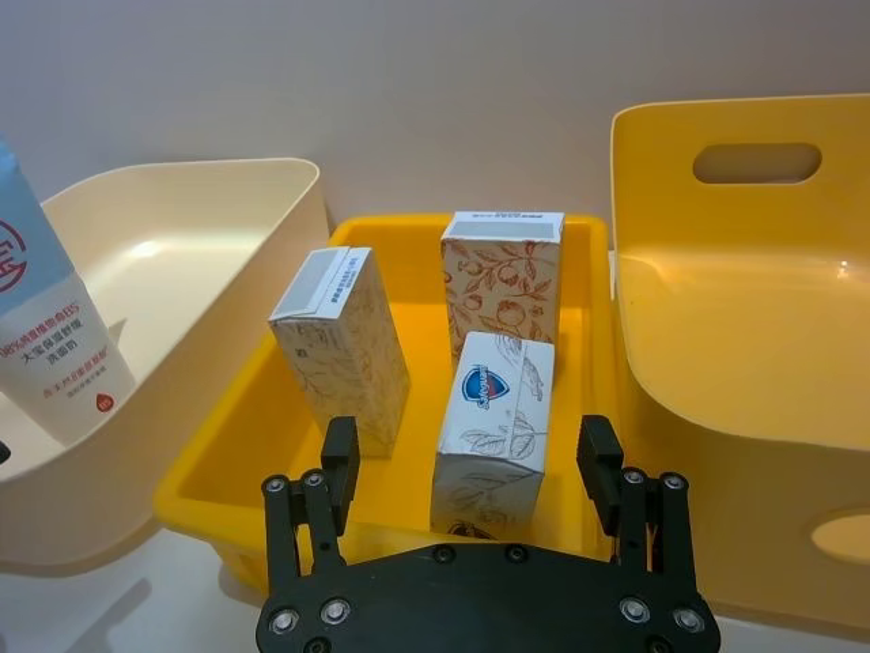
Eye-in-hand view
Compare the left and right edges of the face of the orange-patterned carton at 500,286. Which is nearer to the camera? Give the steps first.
Normal (right, down, forward): x=-0.24, y=0.58, z=-0.78
Result: Right.
